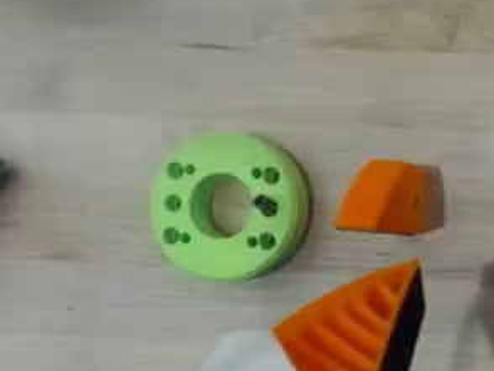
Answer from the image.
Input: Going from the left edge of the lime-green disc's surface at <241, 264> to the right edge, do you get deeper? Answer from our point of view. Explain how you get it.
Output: Normal (right, down, forward): [-0.47, -0.09, -0.88]
Result: no
